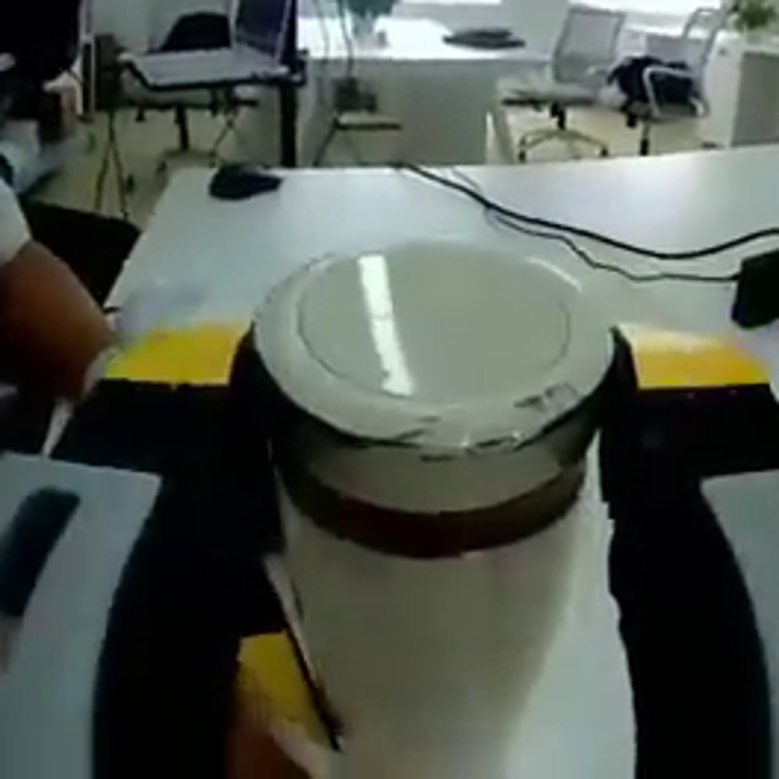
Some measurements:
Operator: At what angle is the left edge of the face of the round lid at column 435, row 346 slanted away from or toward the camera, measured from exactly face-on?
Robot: toward the camera by 5°
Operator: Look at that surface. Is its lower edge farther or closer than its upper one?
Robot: closer
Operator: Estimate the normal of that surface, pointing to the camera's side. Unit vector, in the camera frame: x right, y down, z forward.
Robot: [0.02, -0.66, -0.75]
